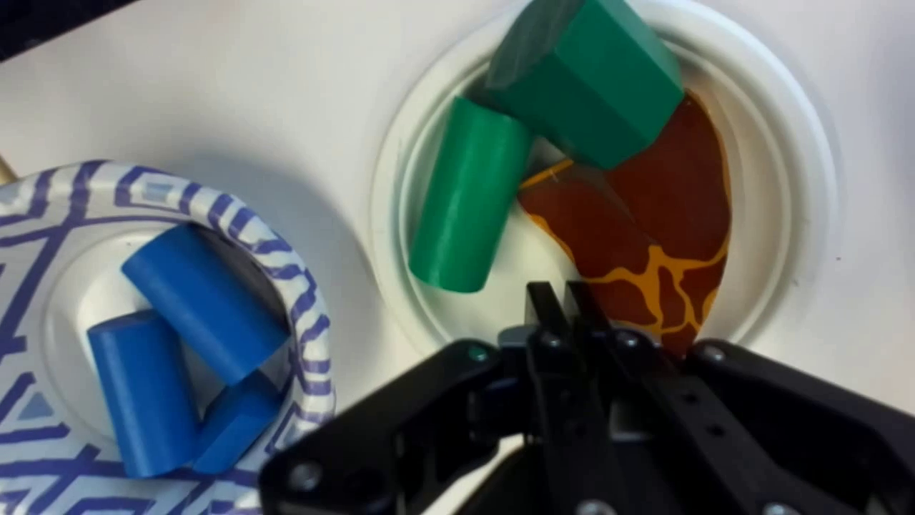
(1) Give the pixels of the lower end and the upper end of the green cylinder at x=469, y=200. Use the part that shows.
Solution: x=441, y=288 and x=499, y=109
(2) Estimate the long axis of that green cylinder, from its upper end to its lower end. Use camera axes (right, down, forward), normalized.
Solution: (-0.29, 0.90, 0.34)
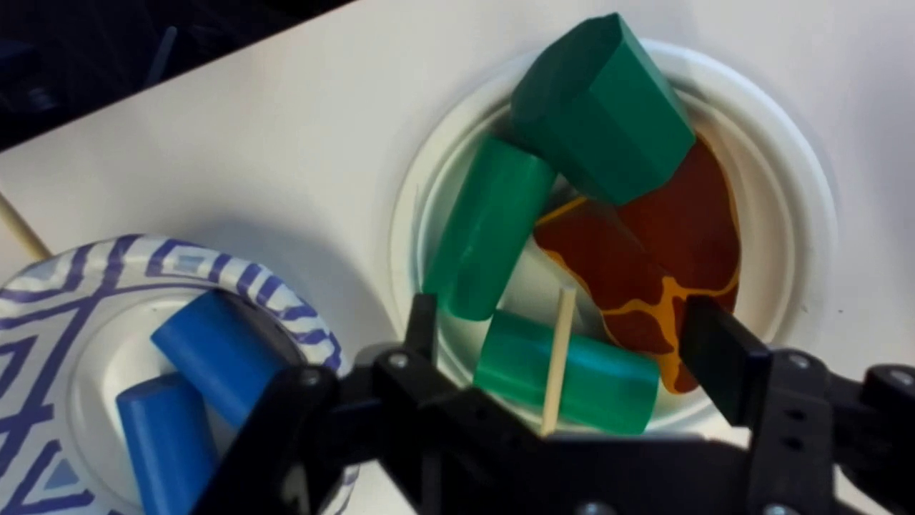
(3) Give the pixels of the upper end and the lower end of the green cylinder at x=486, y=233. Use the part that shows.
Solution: x=524, y=150 and x=449, y=313
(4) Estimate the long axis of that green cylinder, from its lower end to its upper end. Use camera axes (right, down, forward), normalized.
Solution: (0.40, -0.89, -0.23)
